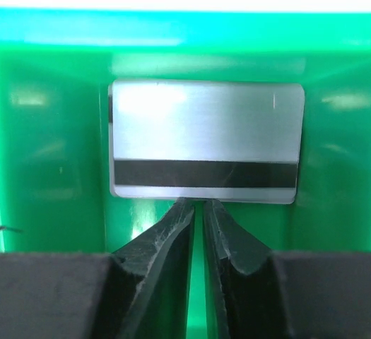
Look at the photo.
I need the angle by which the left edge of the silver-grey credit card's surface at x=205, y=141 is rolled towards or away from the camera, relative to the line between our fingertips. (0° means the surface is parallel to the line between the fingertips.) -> 1° away.
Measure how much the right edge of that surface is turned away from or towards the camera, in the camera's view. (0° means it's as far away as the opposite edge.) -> 0°.
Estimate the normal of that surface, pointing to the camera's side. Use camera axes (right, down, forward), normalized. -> (-0.07, 0.22, -0.97)
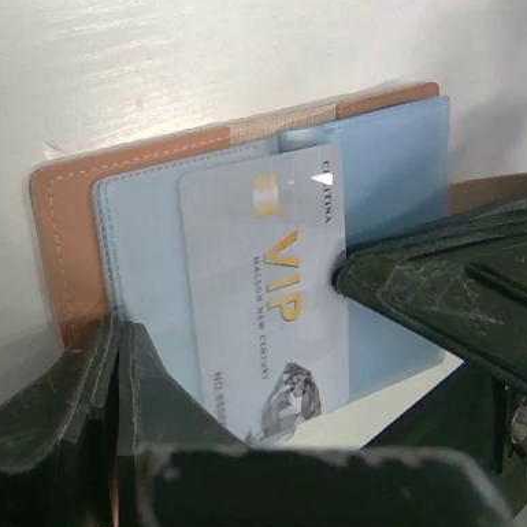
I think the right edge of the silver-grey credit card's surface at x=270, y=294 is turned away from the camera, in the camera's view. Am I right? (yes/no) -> Yes.
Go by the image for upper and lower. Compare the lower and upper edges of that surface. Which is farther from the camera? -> Lower.
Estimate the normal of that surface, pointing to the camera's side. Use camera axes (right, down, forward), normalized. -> (0.65, 0.19, -0.73)
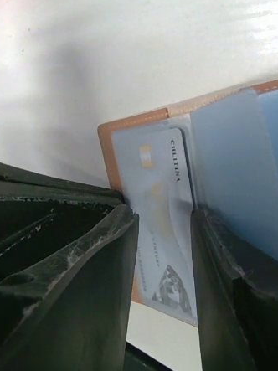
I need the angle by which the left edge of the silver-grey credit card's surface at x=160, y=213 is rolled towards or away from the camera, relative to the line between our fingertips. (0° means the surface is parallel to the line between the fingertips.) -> 44° away.
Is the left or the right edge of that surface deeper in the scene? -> Left.
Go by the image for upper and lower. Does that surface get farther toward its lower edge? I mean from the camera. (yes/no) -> Yes.
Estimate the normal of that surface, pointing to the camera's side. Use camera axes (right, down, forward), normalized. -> (-0.75, 0.18, -0.64)
